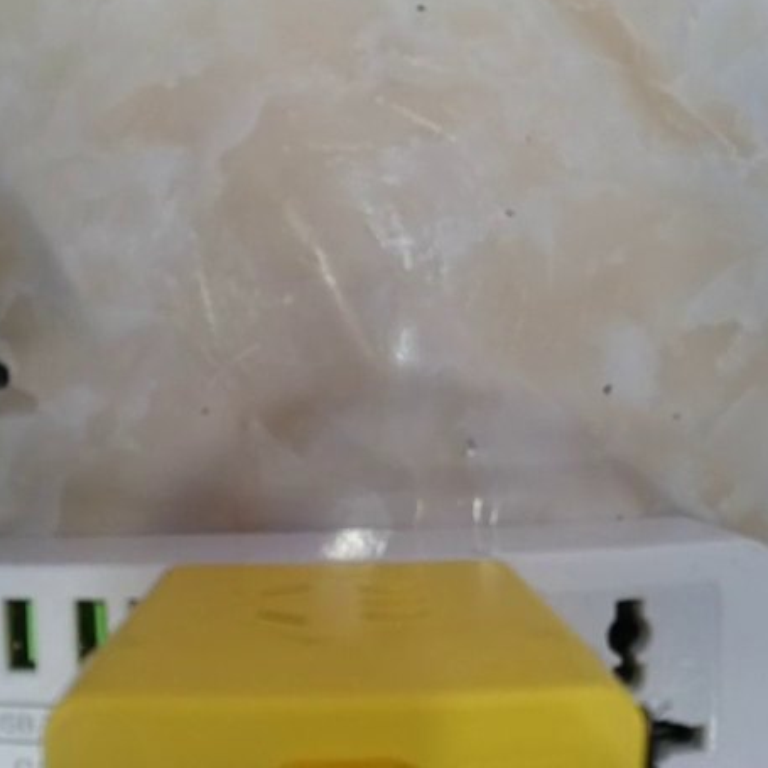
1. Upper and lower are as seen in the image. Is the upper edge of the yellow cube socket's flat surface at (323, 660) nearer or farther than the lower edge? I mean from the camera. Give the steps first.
Normal (right, down, forward): (0.00, -1.00, -0.01)
Result: farther
